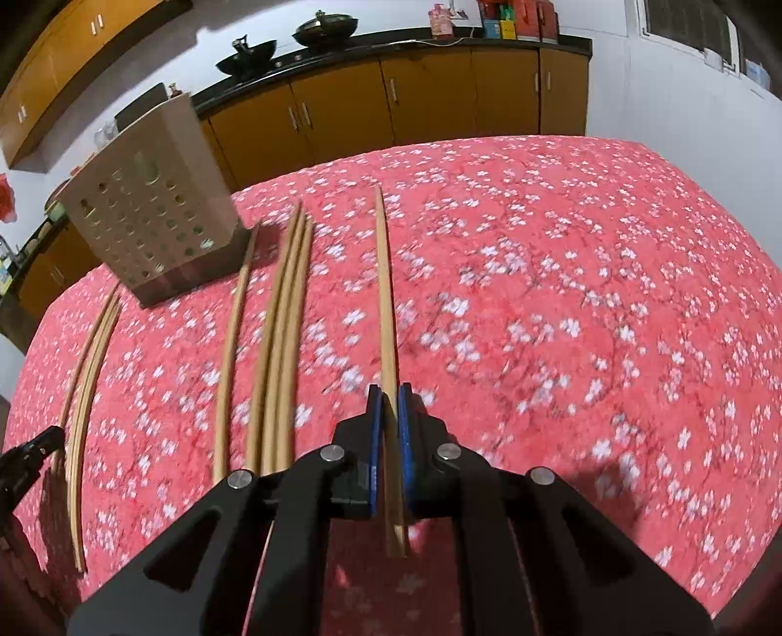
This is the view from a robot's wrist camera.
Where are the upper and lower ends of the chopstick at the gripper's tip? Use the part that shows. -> (381, 184) and (397, 557)
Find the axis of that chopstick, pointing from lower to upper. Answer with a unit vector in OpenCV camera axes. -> (-0.04, -0.77, 0.64)
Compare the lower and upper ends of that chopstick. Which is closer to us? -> lower
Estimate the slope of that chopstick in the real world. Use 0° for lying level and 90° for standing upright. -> 0 deg
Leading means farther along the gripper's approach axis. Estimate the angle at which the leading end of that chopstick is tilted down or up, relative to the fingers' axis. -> 36 deg up
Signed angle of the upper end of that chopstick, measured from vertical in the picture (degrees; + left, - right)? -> 2
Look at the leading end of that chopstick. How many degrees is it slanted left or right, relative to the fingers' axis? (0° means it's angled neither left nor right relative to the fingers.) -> 3 deg left
